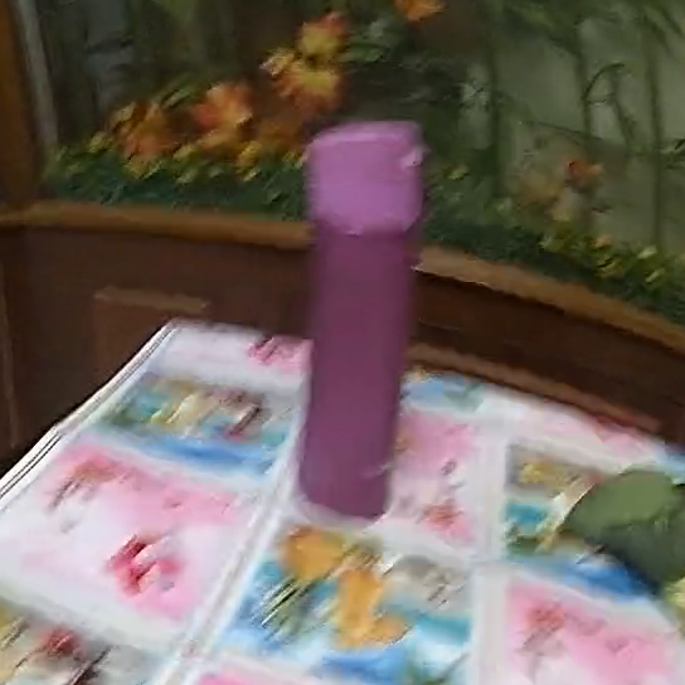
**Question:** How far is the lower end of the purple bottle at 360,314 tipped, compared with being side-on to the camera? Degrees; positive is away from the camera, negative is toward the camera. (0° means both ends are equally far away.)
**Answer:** 18

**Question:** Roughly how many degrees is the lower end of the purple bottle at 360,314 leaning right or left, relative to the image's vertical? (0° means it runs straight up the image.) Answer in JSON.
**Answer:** {"direction": "left", "degrees": 3}

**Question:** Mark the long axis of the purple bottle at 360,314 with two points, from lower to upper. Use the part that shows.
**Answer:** 336,513 and 359,115

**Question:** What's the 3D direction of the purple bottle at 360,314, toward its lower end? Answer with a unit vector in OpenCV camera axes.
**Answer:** (-0.12, 0.94, 0.33)

